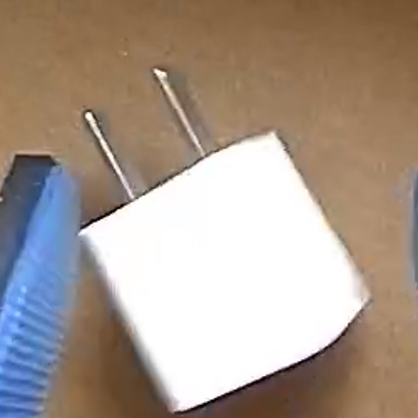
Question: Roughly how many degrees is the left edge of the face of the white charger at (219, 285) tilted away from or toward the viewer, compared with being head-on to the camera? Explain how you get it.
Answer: Normal (right, down, forward): x=-0.10, y=-0.02, z=-0.99
Result: Away from the viewer by 5°.

